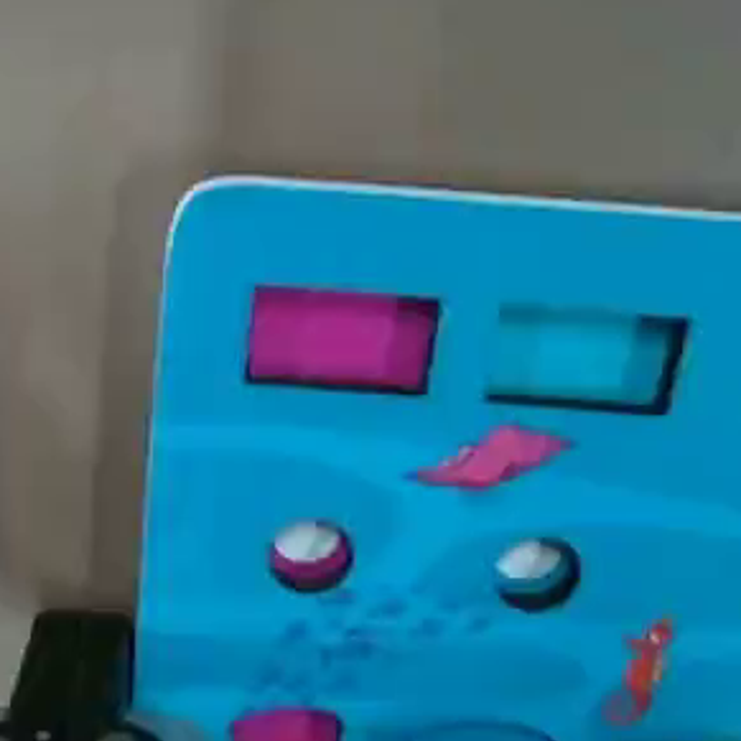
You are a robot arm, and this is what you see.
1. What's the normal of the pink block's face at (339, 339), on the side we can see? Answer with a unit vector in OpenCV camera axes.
x=0.18, y=0.36, z=-0.92
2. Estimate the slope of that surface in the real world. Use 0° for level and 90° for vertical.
2°.
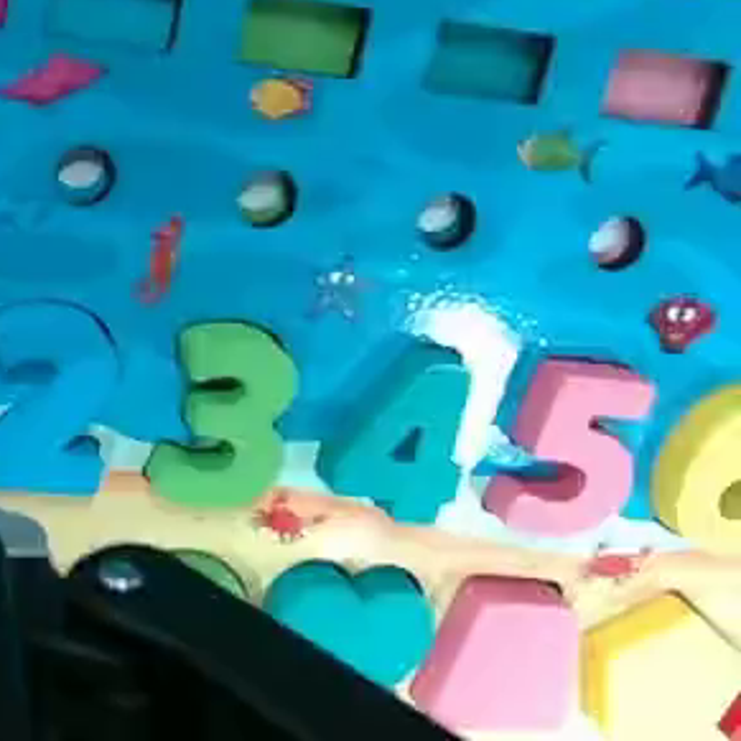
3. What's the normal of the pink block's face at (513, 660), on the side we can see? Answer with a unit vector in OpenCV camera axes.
x=0.48, y=0.39, z=-0.79
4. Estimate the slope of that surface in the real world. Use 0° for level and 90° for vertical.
3°.
